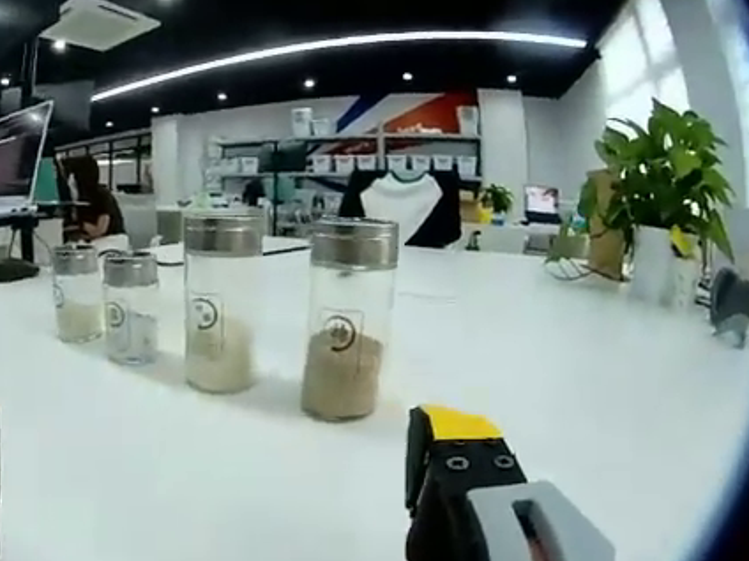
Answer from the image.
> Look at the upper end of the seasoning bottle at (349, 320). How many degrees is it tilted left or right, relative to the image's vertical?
right by 4 degrees
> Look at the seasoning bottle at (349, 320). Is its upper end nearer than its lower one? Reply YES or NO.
YES
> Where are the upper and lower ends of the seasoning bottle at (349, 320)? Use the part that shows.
(352, 218) and (338, 421)
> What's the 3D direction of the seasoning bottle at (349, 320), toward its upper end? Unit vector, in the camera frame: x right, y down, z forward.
(0.04, -0.98, -0.19)
